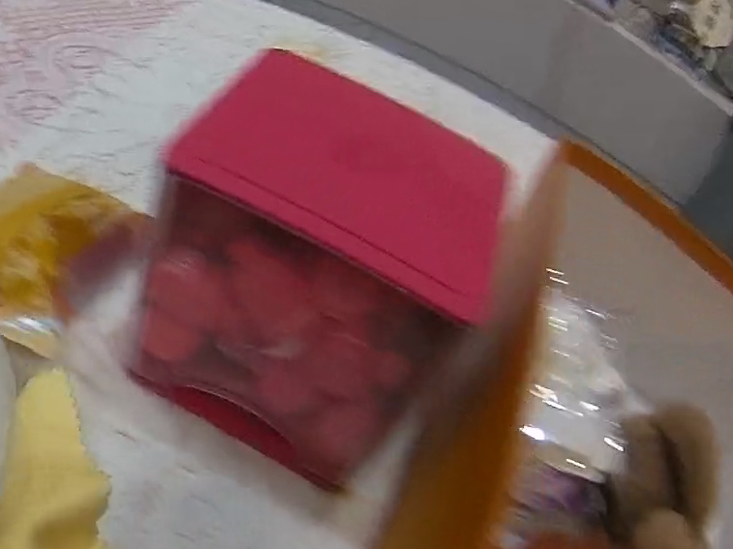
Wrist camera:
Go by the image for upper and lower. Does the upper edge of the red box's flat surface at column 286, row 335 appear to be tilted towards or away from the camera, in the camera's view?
Towards.
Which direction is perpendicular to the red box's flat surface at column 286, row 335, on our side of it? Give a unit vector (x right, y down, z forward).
x=-0.24, y=0.52, z=-0.82
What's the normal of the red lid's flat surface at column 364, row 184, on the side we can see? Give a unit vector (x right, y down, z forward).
x=0.37, y=-0.68, z=-0.63
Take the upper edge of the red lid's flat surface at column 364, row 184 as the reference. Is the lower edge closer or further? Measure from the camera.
Closer.
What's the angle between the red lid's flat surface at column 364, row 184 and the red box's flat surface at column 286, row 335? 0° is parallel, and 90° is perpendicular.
86°.
